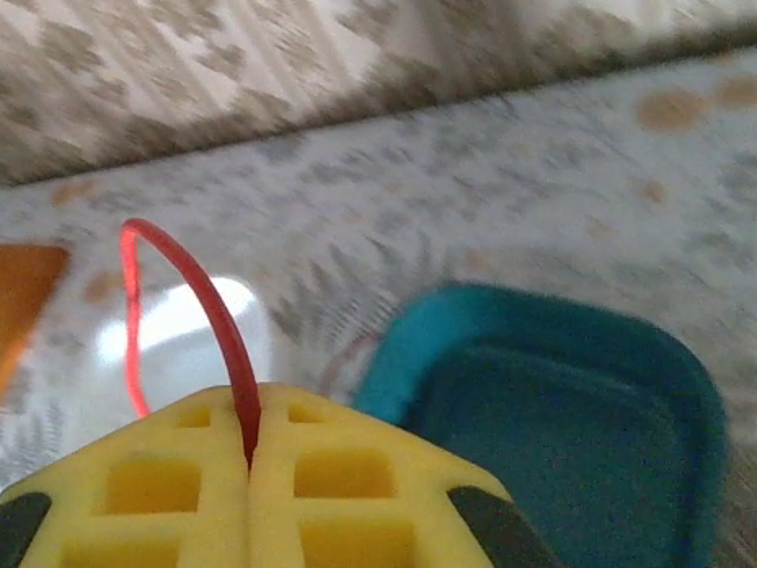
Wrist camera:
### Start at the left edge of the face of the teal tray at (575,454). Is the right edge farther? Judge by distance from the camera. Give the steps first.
Normal (right, down, forward): x=-0.37, y=-0.43, z=-0.82
Result: no

